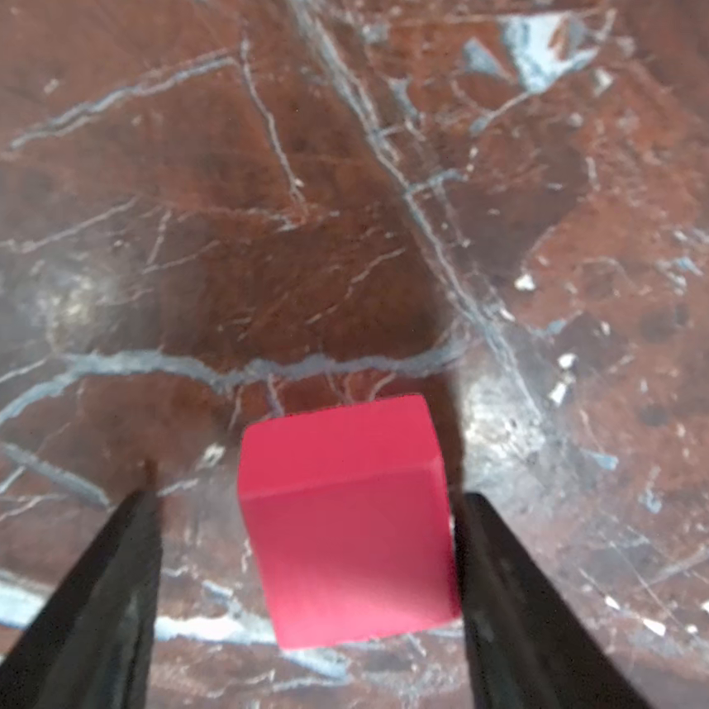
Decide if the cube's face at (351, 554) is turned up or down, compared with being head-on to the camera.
Down.
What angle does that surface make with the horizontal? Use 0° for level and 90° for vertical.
4 degrees.
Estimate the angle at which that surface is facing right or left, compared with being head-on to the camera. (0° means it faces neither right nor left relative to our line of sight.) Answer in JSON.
{"direction": "right", "degrees": 2}
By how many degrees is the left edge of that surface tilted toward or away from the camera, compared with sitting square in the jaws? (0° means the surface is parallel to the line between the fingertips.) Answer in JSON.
{"direction": "away", "degrees": 3}
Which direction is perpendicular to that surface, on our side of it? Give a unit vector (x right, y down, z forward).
[0.03, 0.49, -0.87]
